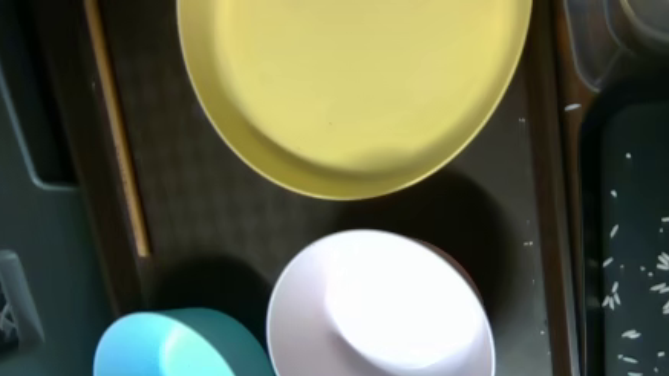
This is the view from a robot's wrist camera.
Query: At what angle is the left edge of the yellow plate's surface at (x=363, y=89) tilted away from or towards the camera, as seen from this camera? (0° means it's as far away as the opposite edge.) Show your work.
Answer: Normal (right, down, forward): x=-0.45, y=0.08, z=-0.89
Result: away by 23 degrees
